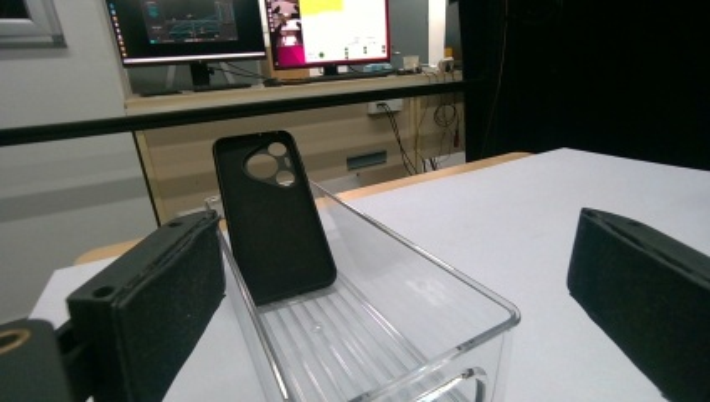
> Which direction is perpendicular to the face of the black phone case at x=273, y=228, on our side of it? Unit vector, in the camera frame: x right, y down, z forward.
[0.18, -0.52, -0.84]
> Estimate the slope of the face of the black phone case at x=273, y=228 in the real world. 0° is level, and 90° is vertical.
40°
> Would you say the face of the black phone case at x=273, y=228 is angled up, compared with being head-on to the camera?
Yep
